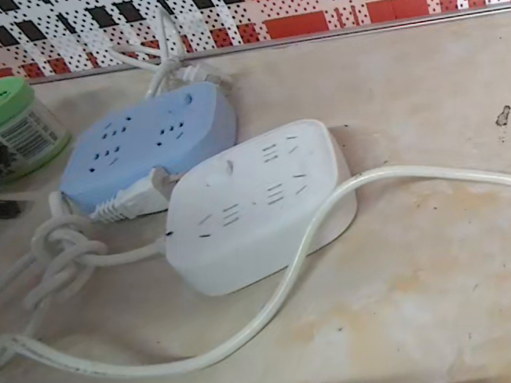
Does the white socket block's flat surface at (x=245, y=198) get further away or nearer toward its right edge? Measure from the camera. Nearer
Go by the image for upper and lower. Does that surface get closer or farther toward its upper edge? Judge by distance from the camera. Farther
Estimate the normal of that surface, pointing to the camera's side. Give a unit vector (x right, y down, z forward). [-0.50, -0.68, -0.54]
